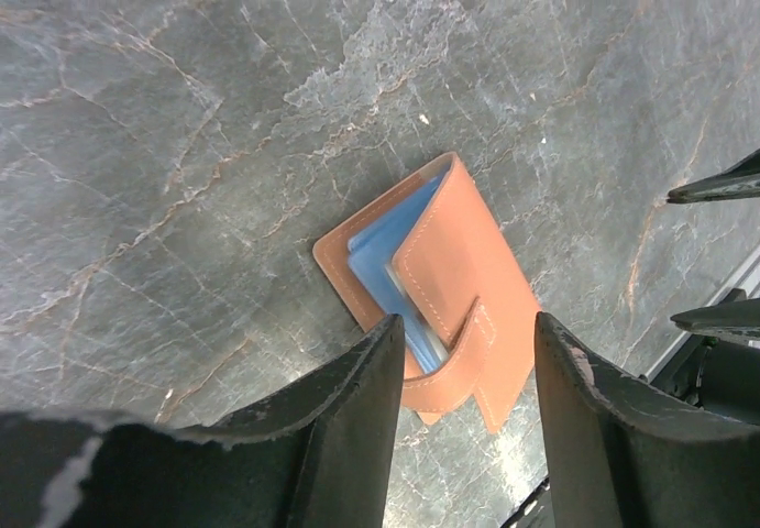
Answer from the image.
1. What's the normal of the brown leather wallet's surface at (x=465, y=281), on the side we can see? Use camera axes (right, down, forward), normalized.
x=0.73, y=-0.13, z=-0.67
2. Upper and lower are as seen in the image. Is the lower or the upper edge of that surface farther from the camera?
the upper edge
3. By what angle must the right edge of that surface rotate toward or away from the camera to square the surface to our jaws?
turn it 58 degrees toward the camera
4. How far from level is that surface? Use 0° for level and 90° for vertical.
22 degrees
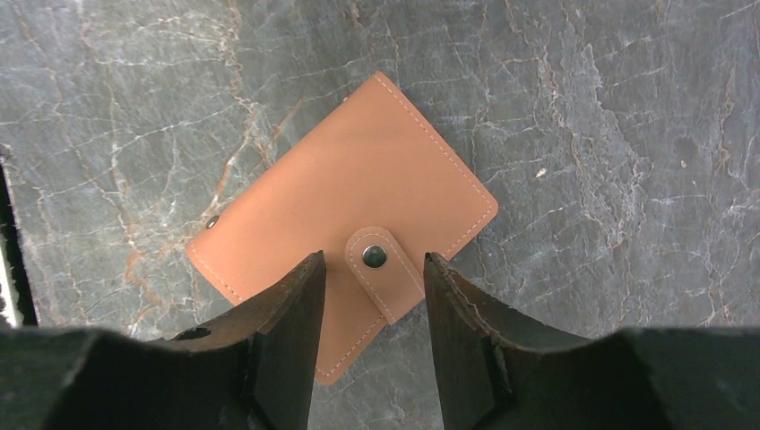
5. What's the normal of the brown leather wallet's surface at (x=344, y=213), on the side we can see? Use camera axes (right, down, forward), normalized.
x=0.09, y=0.10, z=-0.99
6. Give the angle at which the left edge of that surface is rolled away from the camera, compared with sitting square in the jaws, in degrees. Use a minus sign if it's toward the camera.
-5
